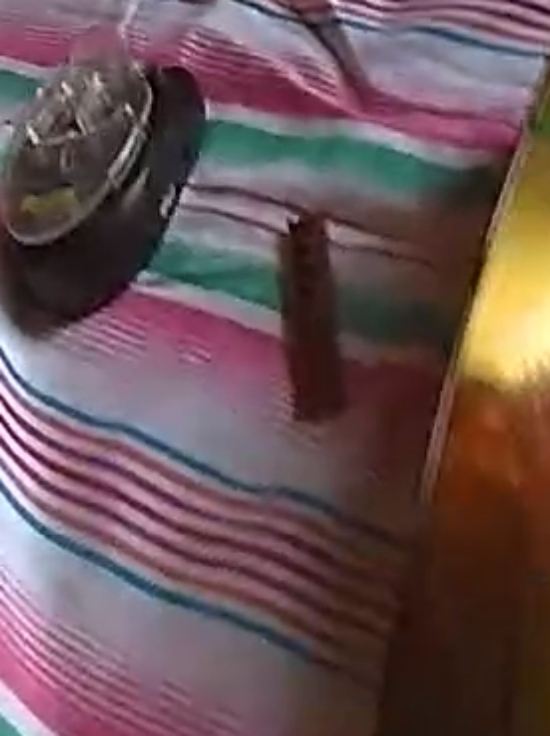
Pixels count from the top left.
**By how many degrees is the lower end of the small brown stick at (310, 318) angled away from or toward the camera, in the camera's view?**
Toward the camera by 45°.

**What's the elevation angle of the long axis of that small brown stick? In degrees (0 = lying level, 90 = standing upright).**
1°.

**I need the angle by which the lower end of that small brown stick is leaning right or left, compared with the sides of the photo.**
Right by 4°.

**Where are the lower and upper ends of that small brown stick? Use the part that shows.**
(321, 423) and (305, 212)

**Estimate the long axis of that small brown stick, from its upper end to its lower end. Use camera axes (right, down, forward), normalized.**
x=0.04, y=0.73, z=-0.68

